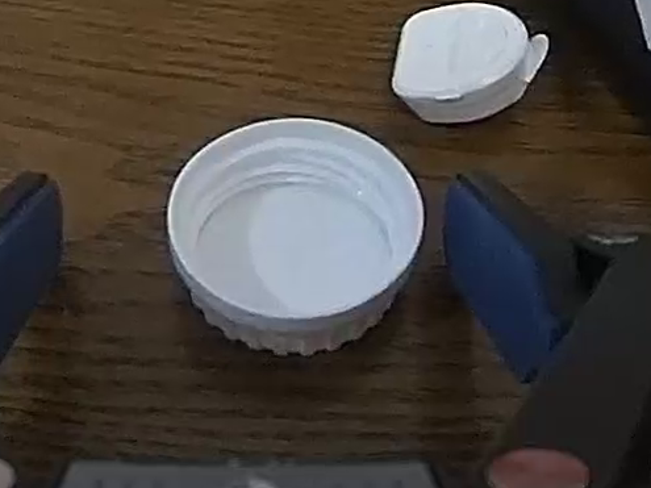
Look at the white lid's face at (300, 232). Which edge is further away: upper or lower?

the upper edge

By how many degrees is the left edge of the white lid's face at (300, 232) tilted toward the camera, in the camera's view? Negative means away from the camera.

3

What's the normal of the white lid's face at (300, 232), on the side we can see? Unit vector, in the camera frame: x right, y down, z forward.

(0.06, -0.57, -0.82)

